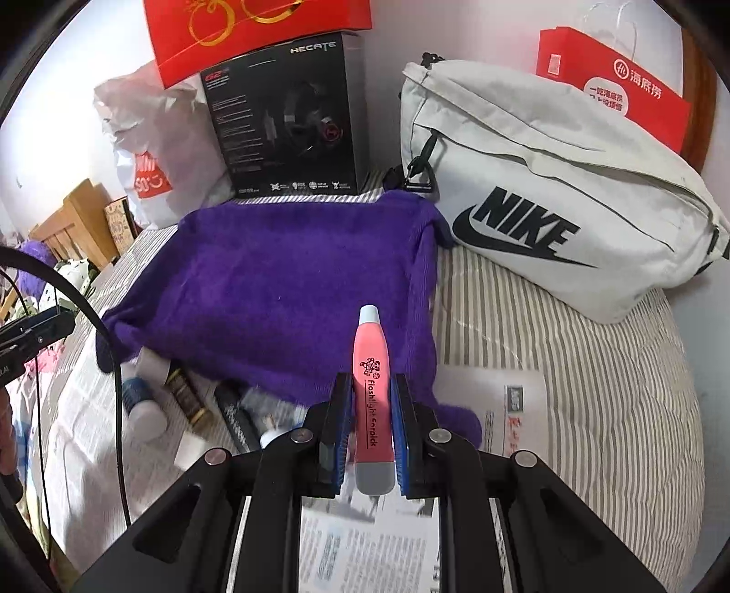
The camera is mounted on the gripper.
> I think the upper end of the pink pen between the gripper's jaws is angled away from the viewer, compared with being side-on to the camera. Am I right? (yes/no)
Yes
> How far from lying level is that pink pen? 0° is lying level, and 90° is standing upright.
8°
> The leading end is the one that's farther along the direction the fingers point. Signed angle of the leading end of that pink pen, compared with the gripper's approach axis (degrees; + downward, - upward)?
-46
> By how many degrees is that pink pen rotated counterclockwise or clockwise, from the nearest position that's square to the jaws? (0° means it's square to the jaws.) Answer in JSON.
{"direction": "CCW", "degrees": 3}
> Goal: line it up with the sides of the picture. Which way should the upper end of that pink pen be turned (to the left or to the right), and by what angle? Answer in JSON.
{"turn": "right", "degrees": 2}
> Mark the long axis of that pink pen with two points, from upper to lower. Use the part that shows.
(367,304) and (375,495)
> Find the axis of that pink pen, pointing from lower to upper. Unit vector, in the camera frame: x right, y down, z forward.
x=-0.03, y=-0.85, z=0.53
